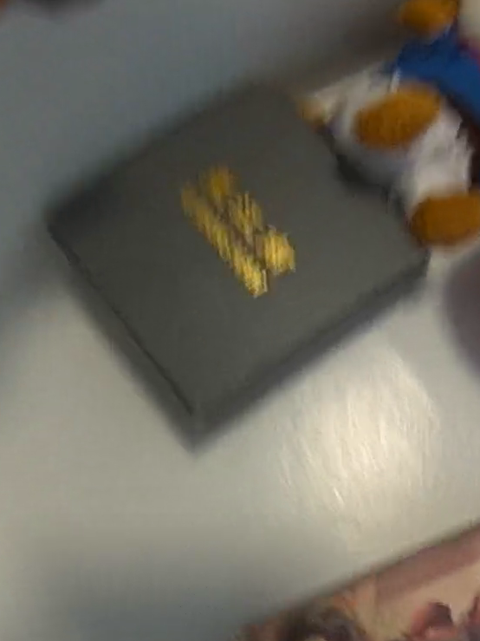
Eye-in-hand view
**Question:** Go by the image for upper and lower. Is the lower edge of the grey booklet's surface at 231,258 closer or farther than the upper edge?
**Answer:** Closer

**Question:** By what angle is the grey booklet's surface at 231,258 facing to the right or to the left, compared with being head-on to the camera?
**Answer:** Left by 7 degrees

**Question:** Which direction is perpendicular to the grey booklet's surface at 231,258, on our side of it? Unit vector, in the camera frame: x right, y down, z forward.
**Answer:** [-0.10, -0.29, -0.95]

